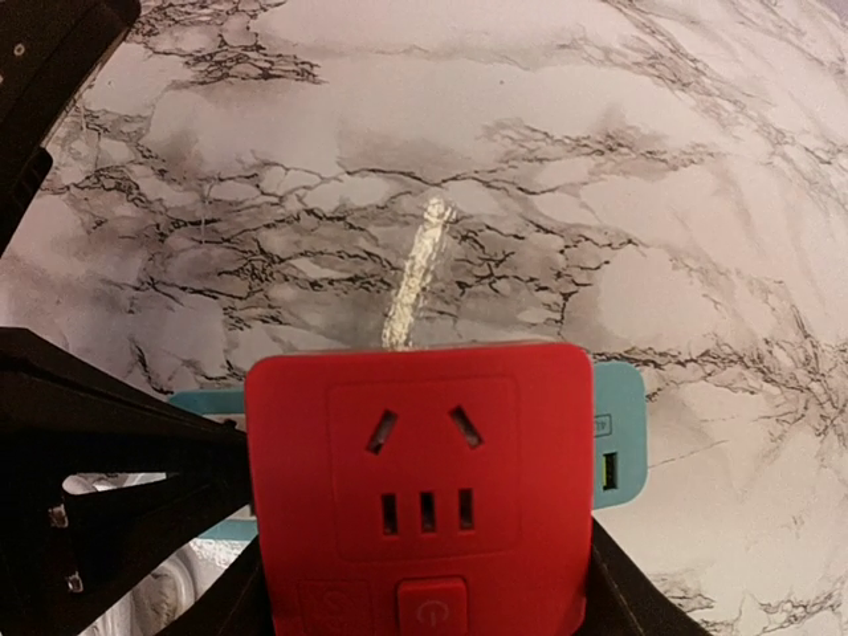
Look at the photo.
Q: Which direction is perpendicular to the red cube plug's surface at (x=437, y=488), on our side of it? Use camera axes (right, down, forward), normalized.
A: x=0.06, y=-0.07, z=-1.00
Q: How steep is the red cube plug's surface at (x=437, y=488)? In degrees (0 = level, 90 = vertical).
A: 3 degrees
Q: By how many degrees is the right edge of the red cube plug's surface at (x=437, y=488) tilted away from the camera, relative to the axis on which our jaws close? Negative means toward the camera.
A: 2
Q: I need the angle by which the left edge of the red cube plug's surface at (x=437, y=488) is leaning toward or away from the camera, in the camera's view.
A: 5 degrees toward the camera
